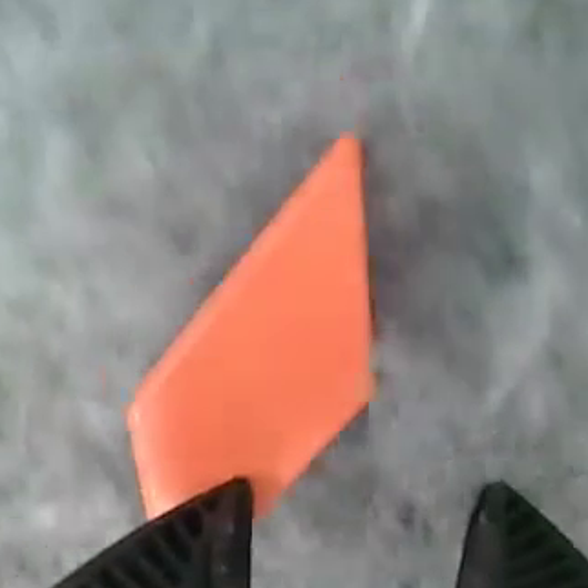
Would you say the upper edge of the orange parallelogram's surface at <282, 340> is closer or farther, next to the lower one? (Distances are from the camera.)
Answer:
Closer.
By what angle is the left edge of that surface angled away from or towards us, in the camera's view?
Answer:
Away by 3°.
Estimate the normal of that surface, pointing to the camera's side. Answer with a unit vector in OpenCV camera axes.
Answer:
[-0.04, 0.31, -0.95]
